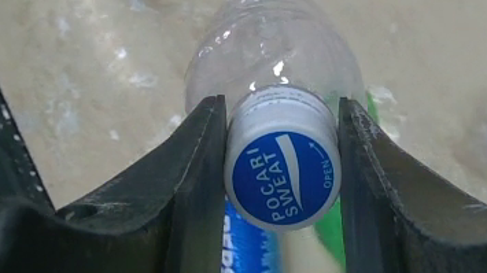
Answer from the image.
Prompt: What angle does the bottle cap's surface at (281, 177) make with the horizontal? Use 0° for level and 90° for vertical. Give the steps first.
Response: Normal (right, down, forward): [-0.02, 0.36, -0.93]
Up: [-0.11, -0.03, -0.99]
Result: 23°

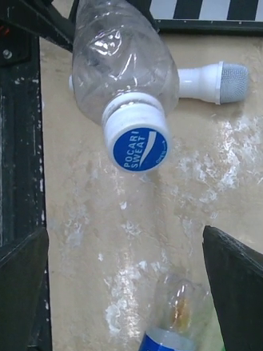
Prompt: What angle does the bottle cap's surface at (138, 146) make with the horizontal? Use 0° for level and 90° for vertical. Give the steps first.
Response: Normal (right, down, forward): [0.09, 0.58, -0.81]
Up: [-0.21, -0.29, -0.93]
Result: 56°

